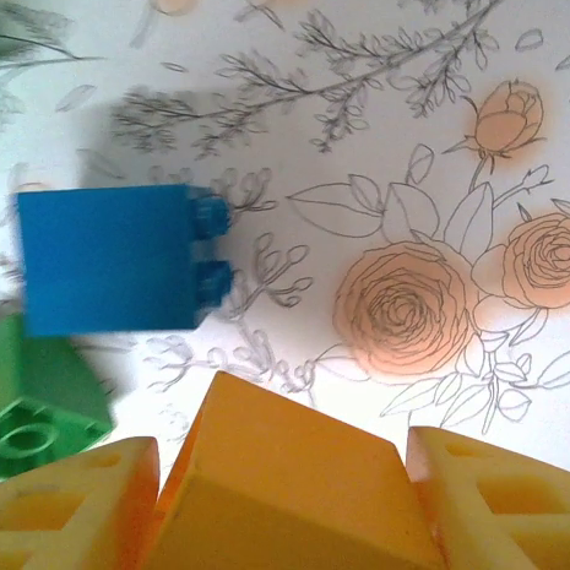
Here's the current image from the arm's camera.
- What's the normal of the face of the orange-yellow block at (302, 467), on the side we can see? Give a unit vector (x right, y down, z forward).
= x=0.44, y=-0.87, z=-0.24
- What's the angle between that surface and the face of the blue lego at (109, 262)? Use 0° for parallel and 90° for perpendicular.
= 86°.
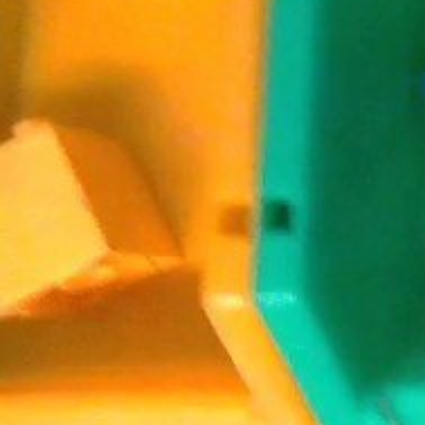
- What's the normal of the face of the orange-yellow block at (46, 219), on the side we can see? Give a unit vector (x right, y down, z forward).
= x=-0.44, y=-0.13, z=-0.89
